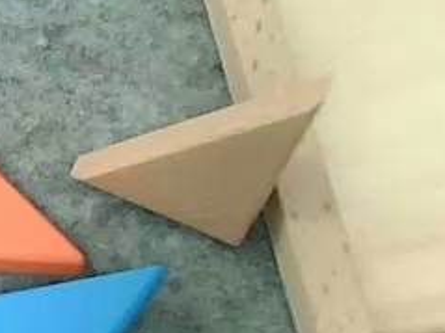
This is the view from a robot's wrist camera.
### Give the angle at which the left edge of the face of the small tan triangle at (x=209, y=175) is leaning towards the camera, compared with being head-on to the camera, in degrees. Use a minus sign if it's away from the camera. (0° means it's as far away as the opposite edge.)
-1

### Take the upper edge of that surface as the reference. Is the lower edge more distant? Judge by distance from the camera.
Yes

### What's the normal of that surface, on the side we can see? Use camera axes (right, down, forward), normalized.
[-0.01, 0.75, -0.67]

